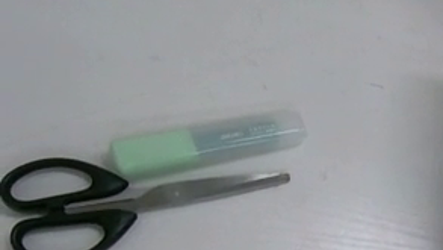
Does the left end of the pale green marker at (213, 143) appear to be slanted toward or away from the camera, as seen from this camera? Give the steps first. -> Ends: left (113, 162); right (304, 125)
Axis, right to left (right, down, forward): (-0.94, 0.22, -0.25)
Result: Toward.
